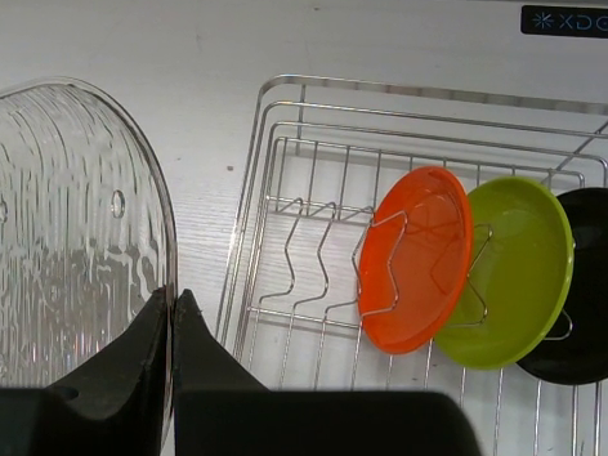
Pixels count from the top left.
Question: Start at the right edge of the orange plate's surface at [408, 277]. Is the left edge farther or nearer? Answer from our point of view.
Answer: farther

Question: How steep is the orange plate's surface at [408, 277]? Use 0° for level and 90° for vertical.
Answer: 67 deg

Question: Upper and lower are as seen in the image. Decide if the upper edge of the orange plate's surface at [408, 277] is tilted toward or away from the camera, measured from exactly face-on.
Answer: away

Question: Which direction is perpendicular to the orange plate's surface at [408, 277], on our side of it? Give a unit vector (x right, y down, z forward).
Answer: x=-0.87, y=-0.31, z=-0.38

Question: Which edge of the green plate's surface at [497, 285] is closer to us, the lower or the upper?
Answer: lower

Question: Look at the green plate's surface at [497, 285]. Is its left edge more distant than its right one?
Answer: yes

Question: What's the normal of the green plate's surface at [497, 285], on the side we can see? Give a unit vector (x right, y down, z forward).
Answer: x=-0.85, y=-0.27, z=-0.45

